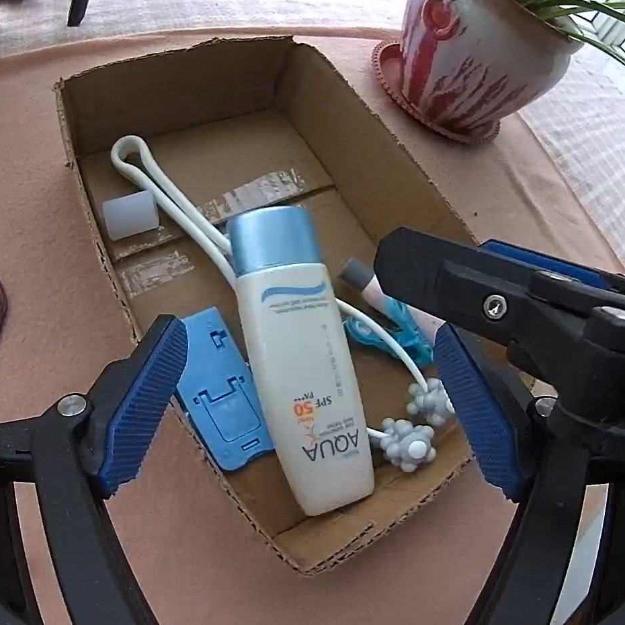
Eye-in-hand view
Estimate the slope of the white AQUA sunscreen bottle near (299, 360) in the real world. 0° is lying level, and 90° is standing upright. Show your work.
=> Ends: upper (264, 208); lower (339, 508)
Axis, lower to upper (right, down, forward): [-0.23, -0.97, -0.01]
Up: [0.32, -0.34, -0.88]
Result: 16°
